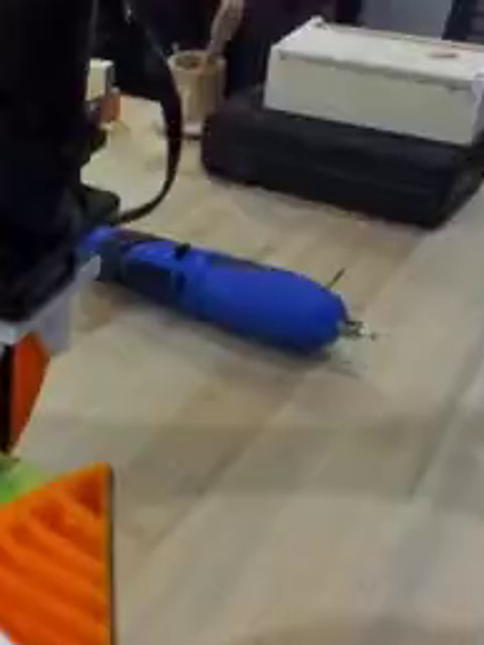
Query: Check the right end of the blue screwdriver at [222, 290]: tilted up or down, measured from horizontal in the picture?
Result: down
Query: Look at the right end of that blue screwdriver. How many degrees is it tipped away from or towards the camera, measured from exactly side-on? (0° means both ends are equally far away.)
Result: towards the camera by 28°
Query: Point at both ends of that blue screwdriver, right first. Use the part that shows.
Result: [363, 337] and [84, 244]
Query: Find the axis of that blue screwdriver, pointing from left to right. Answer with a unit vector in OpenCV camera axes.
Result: [0.85, 0.31, -0.42]
